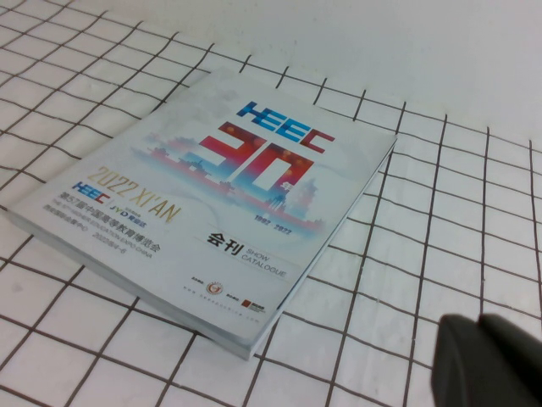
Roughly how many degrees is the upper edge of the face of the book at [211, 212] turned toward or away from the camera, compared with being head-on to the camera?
46 degrees away
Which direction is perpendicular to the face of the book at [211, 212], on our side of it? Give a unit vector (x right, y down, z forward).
x=0.15, y=-0.72, z=-0.67
